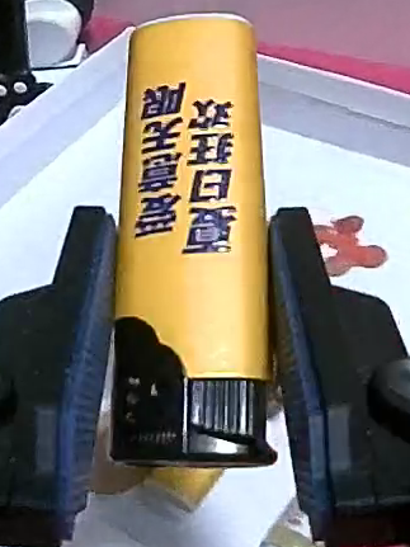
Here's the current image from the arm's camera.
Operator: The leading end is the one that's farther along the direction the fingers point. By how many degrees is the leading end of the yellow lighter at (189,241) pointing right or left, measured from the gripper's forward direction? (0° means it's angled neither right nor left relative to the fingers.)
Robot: Right by 2 degrees
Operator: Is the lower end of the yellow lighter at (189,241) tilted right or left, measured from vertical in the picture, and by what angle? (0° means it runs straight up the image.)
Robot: Left by 1 degree
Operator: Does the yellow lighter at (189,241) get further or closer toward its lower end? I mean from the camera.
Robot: Closer
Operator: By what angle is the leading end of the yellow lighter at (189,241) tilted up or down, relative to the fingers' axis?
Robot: Up by 32 degrees
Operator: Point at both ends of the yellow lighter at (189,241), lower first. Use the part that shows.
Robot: (183,466) and (195,15)
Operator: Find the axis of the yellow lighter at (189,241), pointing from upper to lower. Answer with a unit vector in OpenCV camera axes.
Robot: (-0.01, 0.91, -0.42)
